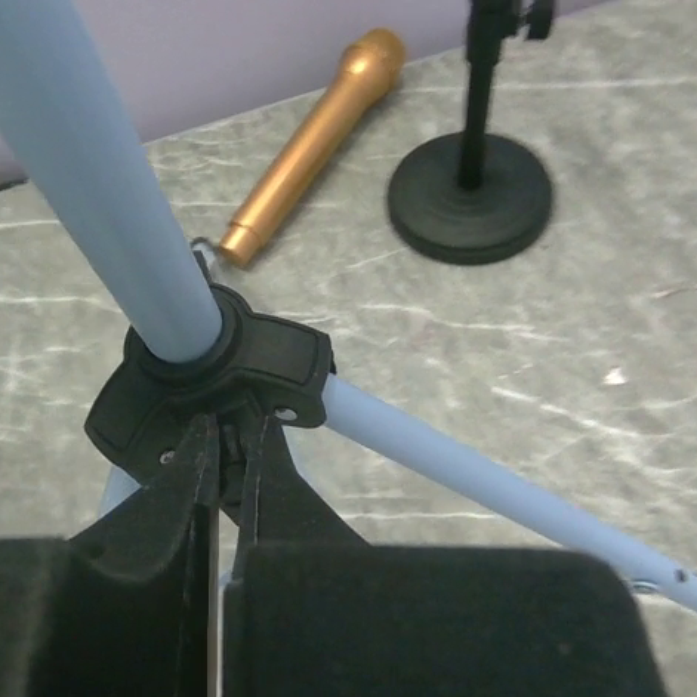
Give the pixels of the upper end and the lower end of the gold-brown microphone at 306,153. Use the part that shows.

395,34 and 227,260

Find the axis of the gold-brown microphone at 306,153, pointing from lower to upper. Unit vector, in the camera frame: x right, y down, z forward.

x=0.51, y=-0.79, z=0.33

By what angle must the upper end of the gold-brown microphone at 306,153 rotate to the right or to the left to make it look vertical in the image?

turn it 37 degrees to the left

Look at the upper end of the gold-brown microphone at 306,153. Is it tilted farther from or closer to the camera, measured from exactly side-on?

farther from the camera

